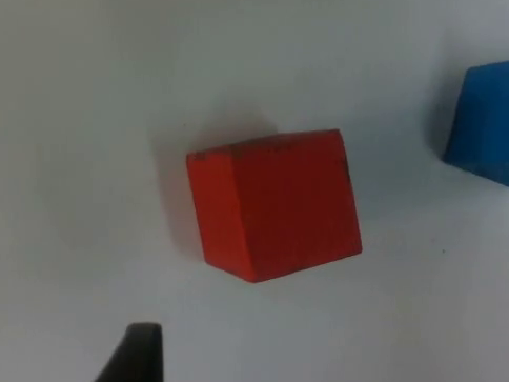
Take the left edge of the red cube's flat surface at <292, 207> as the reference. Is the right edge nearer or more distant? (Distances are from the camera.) more distant
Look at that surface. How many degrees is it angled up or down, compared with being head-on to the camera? down by 2 deg
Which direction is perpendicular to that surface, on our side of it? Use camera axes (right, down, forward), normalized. (0.41, 0.00, -0.91)
